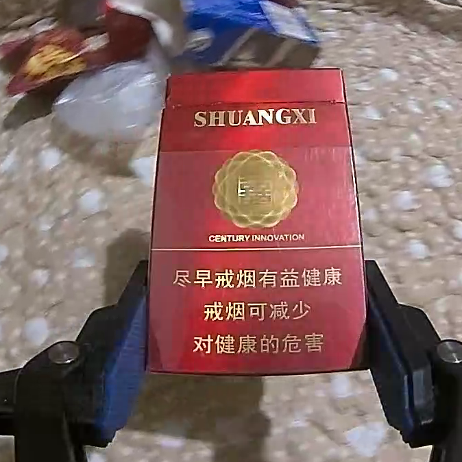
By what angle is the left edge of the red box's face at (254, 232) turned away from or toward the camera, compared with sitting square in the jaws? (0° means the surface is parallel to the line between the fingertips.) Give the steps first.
Normal (right, down, forward): x=-0.06, y=-0.25, z=-0.97
Line between the fingertips: x=1.00, y=0.01, z=-0.05
Result: 1° away
